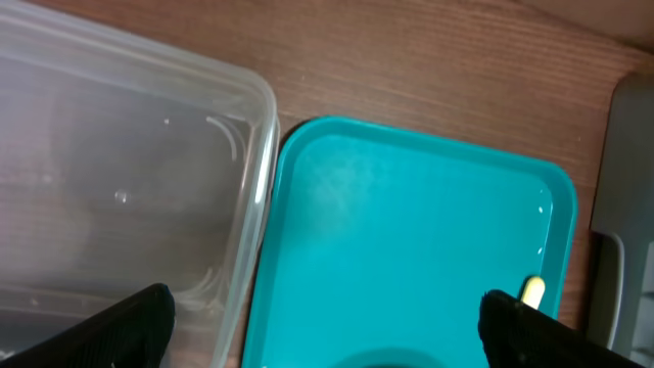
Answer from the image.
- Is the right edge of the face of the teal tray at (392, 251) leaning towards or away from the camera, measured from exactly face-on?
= Away from the camera
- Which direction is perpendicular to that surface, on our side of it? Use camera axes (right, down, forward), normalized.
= (0.21, 0.05, -0.98)
